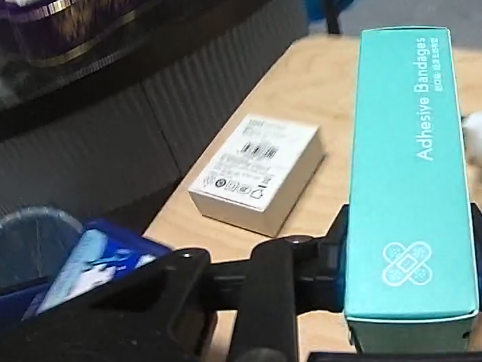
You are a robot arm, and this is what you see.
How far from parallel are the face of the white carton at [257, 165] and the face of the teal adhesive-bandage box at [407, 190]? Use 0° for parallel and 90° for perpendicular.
9°

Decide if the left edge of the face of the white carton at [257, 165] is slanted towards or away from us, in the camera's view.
Away from us

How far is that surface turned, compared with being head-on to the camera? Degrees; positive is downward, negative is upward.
-46

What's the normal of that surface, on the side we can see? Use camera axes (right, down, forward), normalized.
(-0.29, -0.67, -0.68)

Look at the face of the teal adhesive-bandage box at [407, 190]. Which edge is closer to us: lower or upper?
The lower edge

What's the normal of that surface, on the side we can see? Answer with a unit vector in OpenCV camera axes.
(-0.26, -0.57, -0.78)

